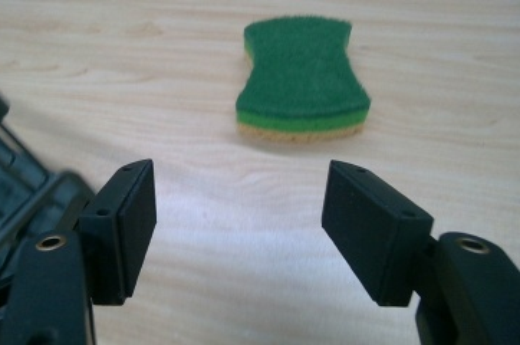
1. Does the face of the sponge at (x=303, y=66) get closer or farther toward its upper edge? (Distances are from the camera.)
farther
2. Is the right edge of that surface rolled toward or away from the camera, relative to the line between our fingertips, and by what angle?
7 deg toward
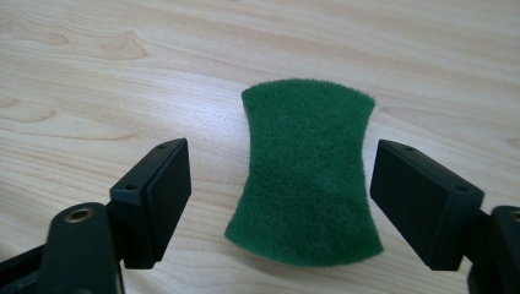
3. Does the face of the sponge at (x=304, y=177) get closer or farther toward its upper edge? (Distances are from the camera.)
farther
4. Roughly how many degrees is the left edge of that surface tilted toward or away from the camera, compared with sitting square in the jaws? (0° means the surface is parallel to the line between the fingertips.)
4 deg away
